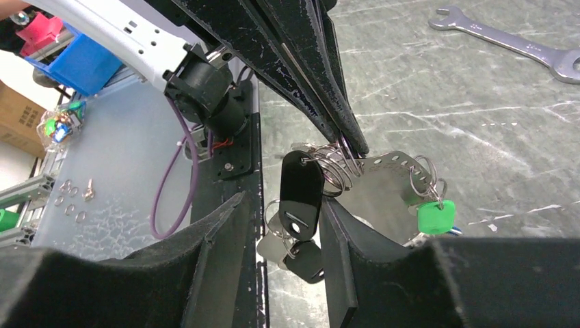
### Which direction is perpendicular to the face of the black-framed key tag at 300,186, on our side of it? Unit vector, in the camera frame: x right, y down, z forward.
x=-0.51, y=0.29, z=-0.81

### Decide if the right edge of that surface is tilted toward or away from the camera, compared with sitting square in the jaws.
toward

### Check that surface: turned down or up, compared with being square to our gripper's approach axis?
up

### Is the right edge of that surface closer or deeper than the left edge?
closer

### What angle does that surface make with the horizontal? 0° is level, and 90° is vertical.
45°

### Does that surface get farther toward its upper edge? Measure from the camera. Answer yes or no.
no

